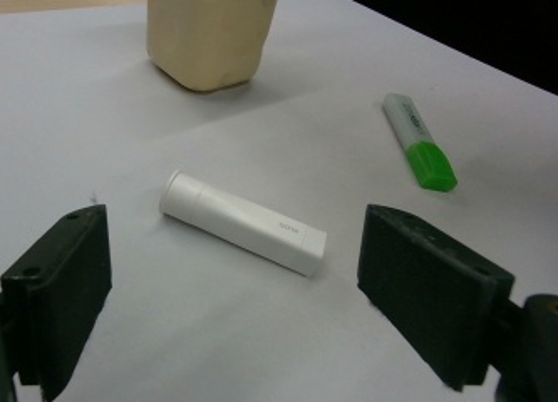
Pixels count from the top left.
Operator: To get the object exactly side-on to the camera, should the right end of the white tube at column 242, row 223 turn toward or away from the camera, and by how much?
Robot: 0 degrees
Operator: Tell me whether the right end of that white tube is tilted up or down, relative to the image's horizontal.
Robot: down
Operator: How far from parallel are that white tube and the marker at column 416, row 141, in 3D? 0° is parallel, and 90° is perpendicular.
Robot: 74 degrees
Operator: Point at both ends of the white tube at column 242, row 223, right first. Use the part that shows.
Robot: column 323, row 259 and column 166, row 189
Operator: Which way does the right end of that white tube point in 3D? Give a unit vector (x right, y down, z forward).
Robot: [0.91, 0.40, 0.07]
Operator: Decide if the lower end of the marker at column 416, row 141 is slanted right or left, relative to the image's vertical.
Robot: right
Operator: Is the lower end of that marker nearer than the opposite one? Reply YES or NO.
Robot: YES
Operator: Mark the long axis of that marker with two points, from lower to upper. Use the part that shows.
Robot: column 443, row 192 and column 390, row 92
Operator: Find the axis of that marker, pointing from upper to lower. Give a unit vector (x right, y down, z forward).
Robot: [0.05, 0.71, -0.70]
